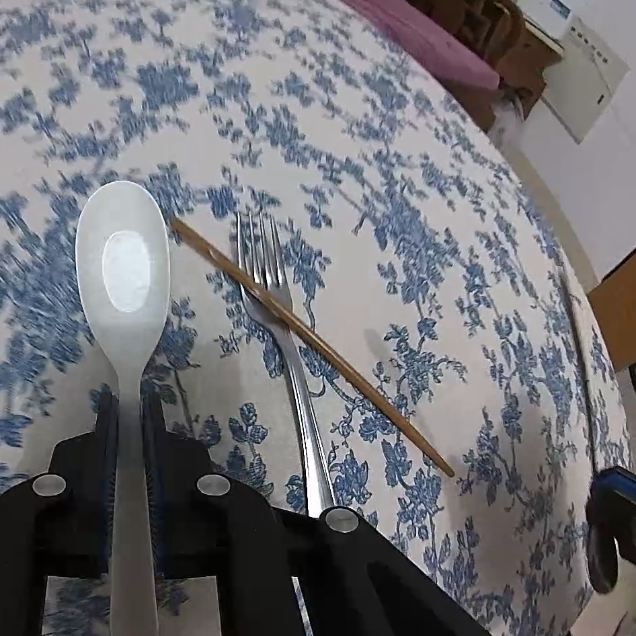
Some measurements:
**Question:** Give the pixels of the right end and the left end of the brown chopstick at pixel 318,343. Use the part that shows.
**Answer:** 453,476 and 169,219

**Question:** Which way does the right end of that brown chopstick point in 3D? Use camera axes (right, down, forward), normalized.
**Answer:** [0.76, 0.65, 0.06]

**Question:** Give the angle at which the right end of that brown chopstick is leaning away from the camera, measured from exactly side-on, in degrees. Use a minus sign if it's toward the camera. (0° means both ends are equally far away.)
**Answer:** 7

